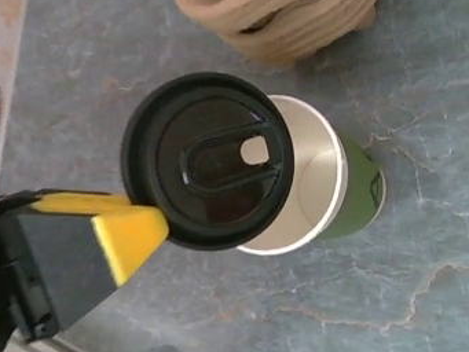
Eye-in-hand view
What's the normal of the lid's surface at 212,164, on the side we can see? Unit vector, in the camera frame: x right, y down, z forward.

[0.21, -0.04, -0.98]

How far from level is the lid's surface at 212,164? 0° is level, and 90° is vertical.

45°

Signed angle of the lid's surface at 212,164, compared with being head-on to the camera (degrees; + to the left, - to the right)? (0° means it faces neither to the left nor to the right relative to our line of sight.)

-10

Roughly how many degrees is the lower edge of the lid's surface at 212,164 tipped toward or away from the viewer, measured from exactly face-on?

3° toward

